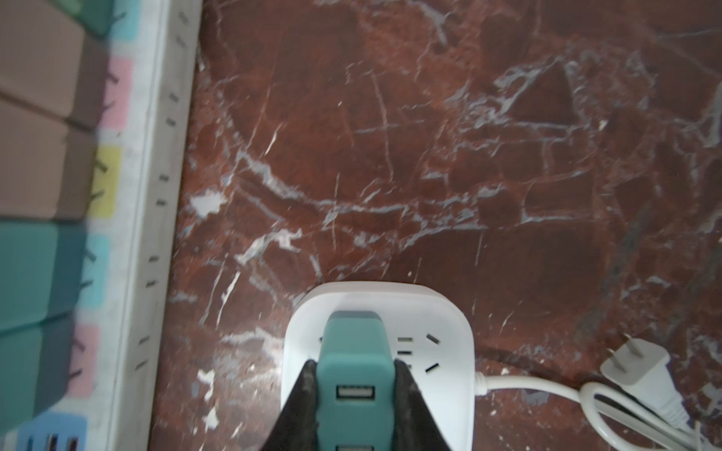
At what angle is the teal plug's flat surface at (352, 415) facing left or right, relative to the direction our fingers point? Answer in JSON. {"direction": "none", "degrees": 0}
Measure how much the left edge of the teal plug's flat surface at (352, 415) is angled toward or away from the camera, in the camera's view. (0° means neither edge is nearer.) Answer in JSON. {"direction": "toward", "degrees": 1}
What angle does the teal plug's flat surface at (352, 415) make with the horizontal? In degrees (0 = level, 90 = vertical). 0 degrees
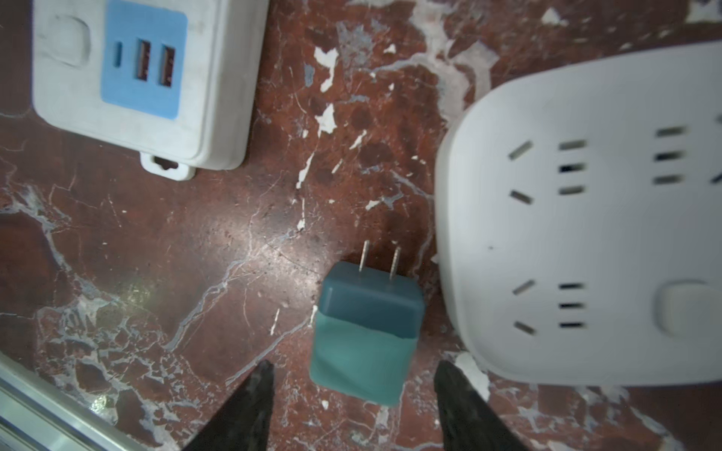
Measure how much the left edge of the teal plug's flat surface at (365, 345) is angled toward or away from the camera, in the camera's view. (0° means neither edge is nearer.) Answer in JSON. {"direction": "away", "degrees": 6}
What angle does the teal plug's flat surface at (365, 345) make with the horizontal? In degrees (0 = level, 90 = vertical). 1 degree
